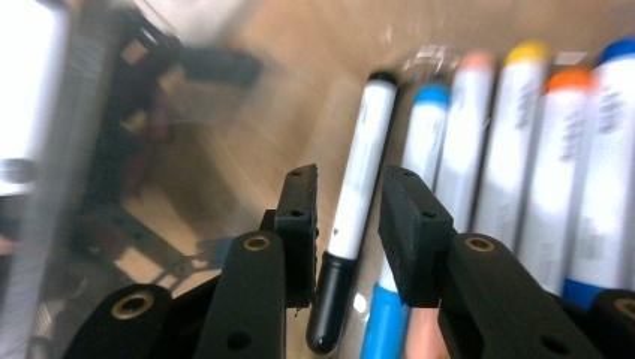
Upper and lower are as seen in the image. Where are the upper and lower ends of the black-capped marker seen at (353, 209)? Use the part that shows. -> (384, 72) and (320, 354)
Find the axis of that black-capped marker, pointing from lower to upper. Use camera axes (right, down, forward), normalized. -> (0.22, -0.97, 0.01)
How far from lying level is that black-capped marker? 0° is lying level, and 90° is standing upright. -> 1°
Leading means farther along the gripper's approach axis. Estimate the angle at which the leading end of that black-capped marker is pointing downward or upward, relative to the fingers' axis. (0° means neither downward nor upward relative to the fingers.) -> 71° upward
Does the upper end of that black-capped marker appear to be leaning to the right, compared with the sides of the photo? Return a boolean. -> True
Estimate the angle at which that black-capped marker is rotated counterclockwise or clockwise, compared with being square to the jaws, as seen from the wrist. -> 13° clockwise
